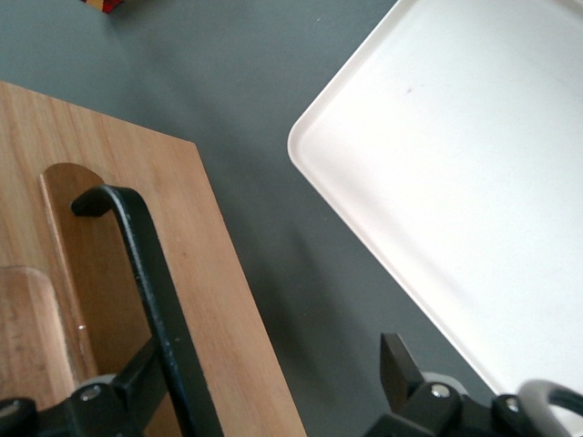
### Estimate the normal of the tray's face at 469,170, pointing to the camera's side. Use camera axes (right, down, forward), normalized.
(-0.46, -0.01, -0.89)

